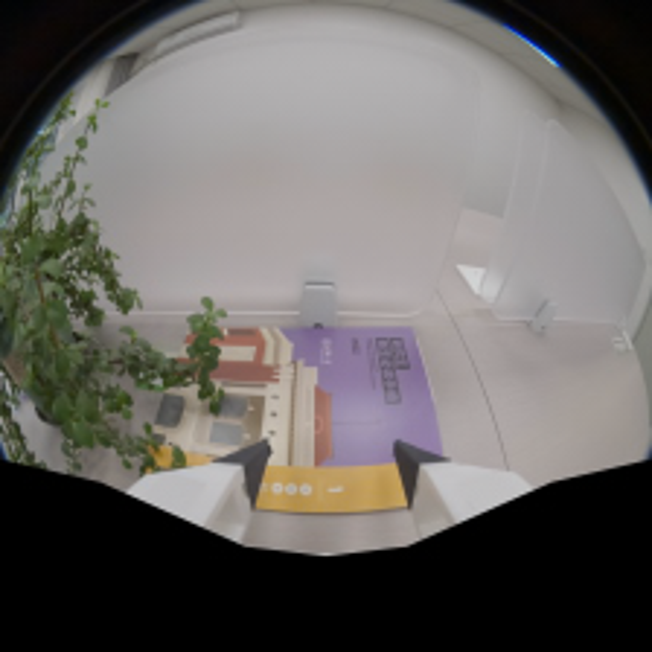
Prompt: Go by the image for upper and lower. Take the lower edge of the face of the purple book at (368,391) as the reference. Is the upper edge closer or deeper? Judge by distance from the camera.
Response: Deeper.

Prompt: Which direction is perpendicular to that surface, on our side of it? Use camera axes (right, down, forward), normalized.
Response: (0.02, -0.68, -0.73)

